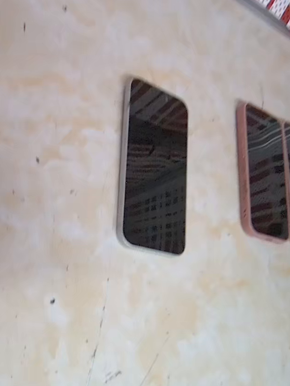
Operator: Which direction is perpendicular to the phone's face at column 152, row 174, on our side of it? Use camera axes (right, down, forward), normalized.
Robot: (0.63, -0.26, -0.74)
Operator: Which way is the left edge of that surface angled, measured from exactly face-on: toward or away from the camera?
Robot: Toward the camera
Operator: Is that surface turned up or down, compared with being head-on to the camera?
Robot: Up
